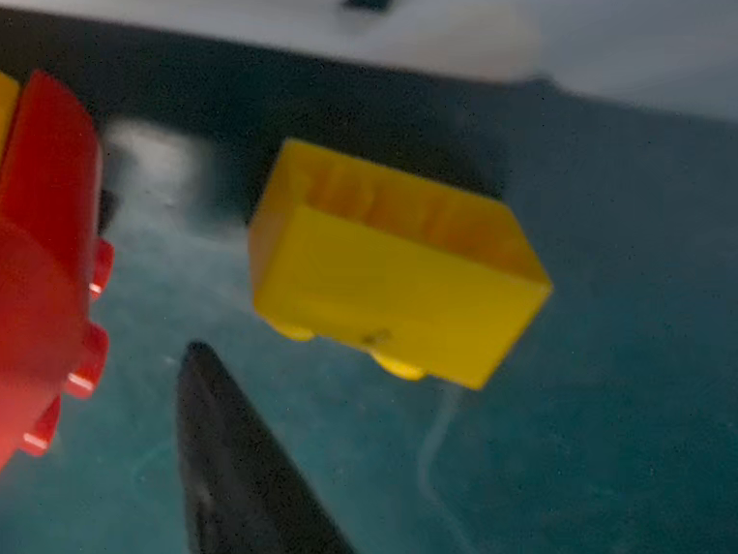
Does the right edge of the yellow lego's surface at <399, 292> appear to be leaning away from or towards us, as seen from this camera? away from us
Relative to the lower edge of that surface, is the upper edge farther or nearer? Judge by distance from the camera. nearer
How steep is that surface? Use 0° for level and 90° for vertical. 2°
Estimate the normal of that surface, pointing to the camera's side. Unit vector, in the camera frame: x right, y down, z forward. [0.16, 0.65, -0.74]
